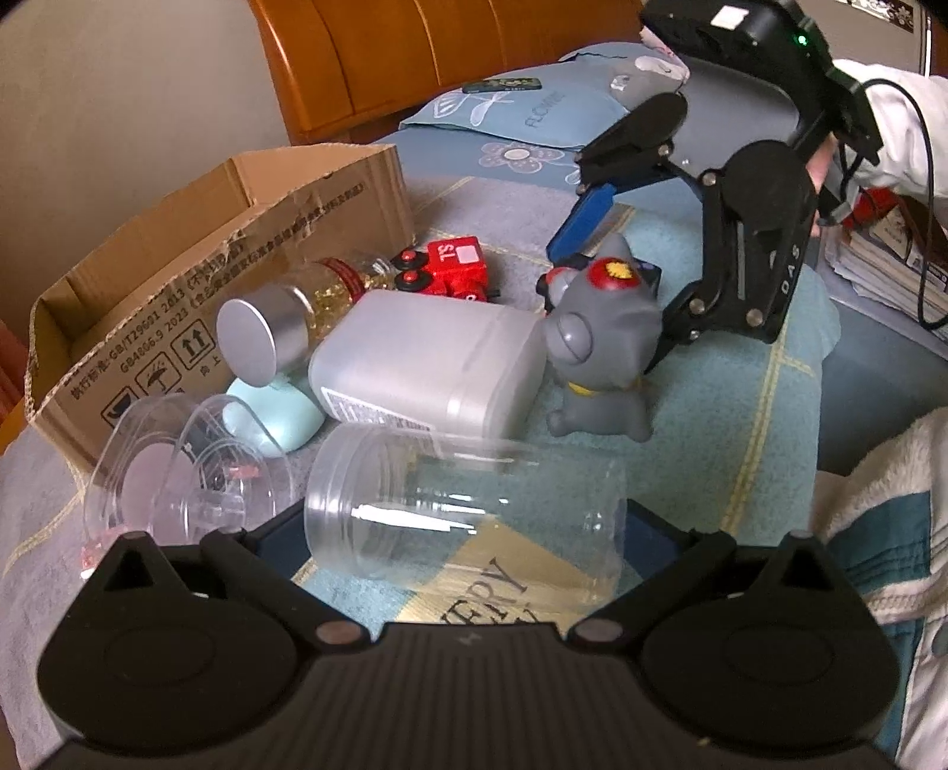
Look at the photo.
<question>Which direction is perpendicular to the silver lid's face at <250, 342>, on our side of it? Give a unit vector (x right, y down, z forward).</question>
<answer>x=-0.31, y=0.41, z=-0.86</answer>
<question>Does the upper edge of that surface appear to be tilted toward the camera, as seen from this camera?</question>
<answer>Yes</answer>
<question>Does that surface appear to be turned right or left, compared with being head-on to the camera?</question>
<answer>Left</answer>
